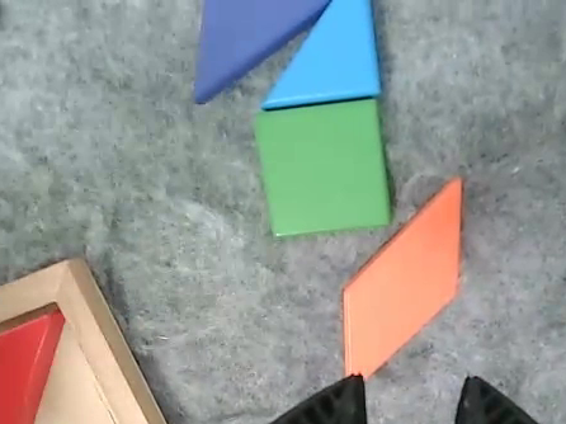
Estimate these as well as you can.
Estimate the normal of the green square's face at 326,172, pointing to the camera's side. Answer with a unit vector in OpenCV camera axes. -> [-0.23, 0.09, -0.97]
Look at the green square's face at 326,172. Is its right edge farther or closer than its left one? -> Closer
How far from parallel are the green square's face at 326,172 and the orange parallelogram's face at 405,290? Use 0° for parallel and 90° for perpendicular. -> 5°
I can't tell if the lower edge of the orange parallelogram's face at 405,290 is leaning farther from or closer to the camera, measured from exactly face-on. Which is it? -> Farther
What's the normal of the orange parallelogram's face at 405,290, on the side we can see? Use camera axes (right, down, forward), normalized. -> [-0.17, 0.14, -0.98]
